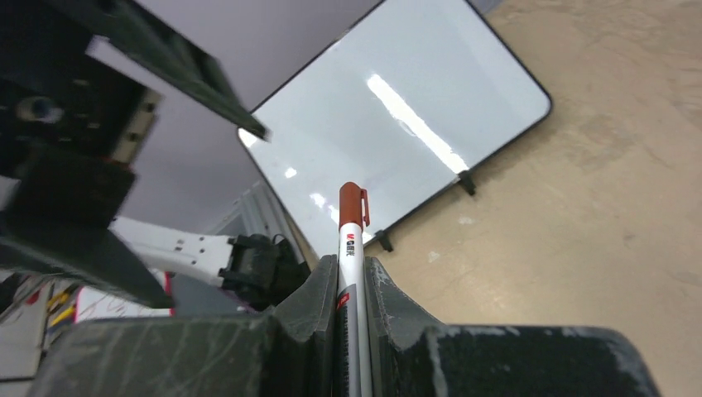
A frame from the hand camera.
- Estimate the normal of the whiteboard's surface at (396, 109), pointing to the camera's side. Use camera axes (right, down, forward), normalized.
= [-0.25, -0.03, -0.97]
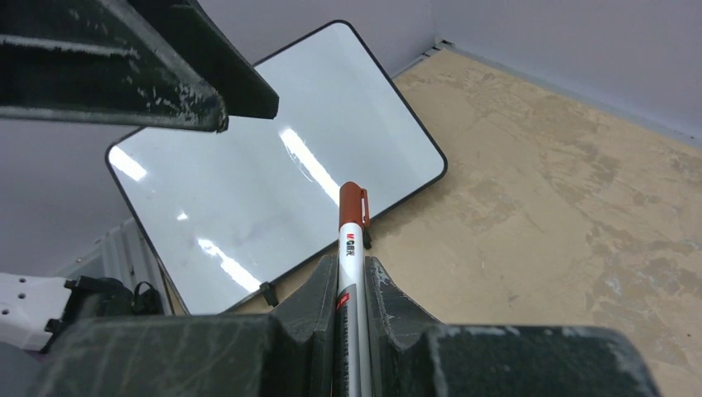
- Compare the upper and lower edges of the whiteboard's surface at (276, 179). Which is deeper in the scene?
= The upper edge.
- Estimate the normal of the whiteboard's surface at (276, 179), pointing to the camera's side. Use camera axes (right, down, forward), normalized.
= [0.01, -0.19, -0.98]
